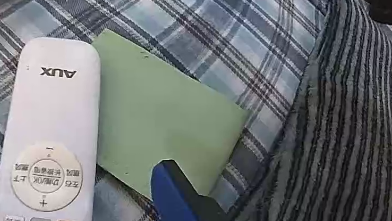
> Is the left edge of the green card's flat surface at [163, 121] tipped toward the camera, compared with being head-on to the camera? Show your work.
Normal (right, down, forward): x=0.31, y=-0.45, z=-0.84
Result: Yes.
